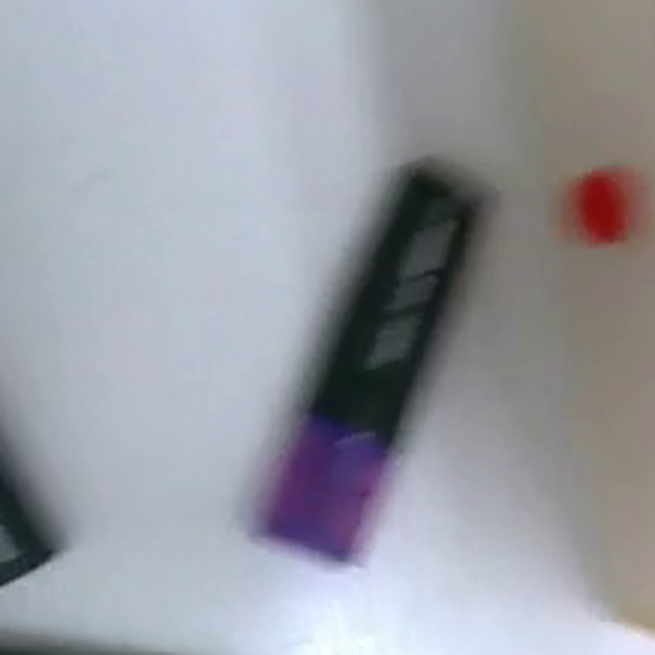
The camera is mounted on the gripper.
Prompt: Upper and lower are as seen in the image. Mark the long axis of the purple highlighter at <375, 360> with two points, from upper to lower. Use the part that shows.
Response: <450, 170> and <302, 548>

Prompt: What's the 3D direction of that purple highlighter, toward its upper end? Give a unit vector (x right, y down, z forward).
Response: (0.37, -0.91, 0.20)

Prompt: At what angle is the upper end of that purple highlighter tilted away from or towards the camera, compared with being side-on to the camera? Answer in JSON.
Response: {"direction": "away", "degrees": 11}

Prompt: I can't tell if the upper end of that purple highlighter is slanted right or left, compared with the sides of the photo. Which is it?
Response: right

